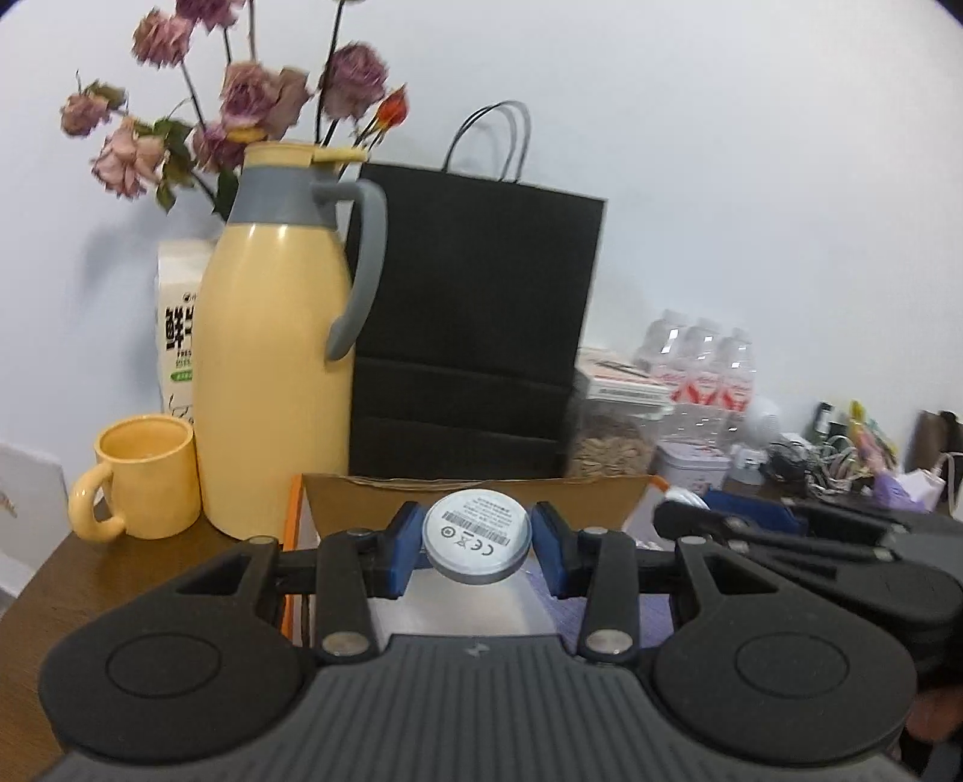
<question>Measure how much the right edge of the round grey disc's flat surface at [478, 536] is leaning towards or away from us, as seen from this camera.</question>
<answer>towards by 1°</answer>
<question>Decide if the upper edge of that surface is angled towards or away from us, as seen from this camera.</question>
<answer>away</answer>
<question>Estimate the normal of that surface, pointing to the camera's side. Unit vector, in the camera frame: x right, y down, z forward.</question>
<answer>x=-0.01, y=-0.80, z=-0.60</answer>
